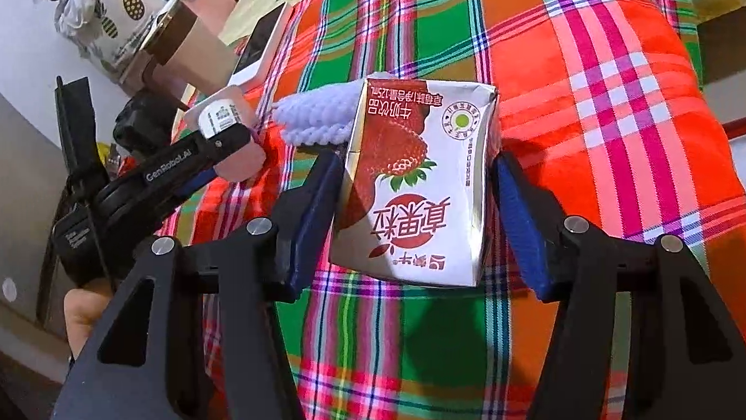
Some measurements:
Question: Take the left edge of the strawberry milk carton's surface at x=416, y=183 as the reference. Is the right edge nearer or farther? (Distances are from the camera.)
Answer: Nearer

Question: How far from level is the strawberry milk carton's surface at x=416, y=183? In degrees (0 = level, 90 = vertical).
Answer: 23°

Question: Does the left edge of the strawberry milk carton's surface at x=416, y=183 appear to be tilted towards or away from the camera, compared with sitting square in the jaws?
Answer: Away

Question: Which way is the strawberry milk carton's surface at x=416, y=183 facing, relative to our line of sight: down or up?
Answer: Up

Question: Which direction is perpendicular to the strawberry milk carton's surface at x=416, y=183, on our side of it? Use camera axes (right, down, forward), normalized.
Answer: (-0.28, -0.13, -0.95)

